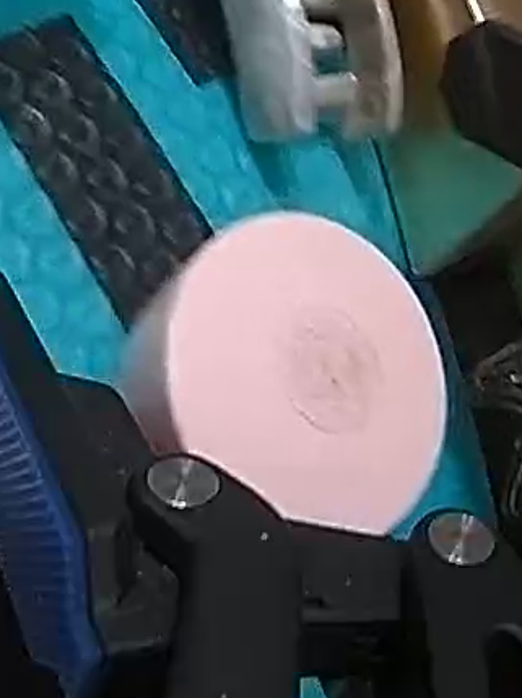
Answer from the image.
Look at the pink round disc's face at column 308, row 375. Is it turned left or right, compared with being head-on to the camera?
Right.
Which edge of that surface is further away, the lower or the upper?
Upper.
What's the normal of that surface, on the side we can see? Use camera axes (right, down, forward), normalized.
(0.53, -0.31, -0.79)
